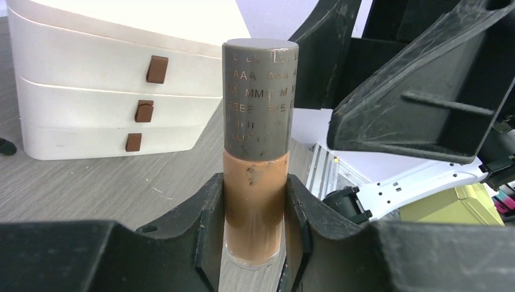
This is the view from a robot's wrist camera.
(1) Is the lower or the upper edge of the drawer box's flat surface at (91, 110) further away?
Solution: Lower
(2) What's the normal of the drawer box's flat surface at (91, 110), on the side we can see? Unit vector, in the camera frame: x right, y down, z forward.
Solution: (0.40, 0.81, -0.43)
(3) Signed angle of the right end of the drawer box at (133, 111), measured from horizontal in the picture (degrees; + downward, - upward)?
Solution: 2
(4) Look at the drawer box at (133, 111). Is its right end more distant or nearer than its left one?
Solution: More distant
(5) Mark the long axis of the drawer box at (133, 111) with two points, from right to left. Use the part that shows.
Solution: (220, 114) and (18, 107)
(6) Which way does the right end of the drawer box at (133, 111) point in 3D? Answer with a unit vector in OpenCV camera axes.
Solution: (0.75, -0.05, 0.66)
